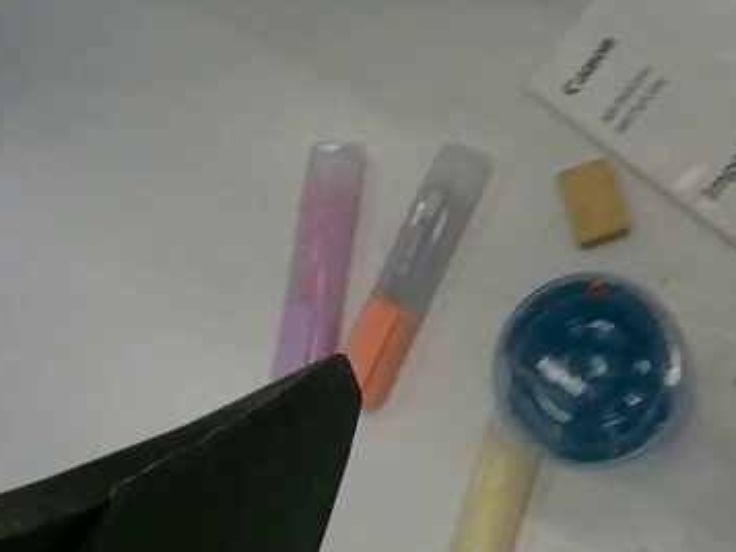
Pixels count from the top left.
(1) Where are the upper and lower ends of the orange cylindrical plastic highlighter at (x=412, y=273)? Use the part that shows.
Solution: (x=472, y=148) and (x=351, y=401)
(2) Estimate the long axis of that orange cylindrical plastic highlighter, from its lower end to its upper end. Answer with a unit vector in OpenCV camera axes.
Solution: (0.43, -0.90, 0.11)
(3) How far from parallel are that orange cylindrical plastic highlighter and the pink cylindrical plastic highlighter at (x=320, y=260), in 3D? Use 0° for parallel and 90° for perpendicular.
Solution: 18°.
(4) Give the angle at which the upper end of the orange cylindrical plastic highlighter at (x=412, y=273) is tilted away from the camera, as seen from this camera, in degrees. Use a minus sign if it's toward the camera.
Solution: 8
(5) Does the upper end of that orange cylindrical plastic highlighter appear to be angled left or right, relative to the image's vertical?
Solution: Right.
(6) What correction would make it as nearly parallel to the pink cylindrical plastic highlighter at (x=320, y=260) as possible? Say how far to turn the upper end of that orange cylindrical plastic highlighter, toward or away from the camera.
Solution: Turn it away from the camera by 3°.
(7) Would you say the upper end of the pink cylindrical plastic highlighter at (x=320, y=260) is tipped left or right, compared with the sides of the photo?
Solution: Right.
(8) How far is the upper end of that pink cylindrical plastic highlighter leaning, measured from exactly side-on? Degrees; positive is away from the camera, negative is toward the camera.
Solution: 11
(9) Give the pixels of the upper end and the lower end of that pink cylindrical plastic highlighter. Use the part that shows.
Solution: (x=339, y=141) and (x=302, y=379)
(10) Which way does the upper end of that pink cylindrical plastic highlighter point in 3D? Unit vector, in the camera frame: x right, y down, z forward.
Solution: (0.14, -0.97, 0.18)
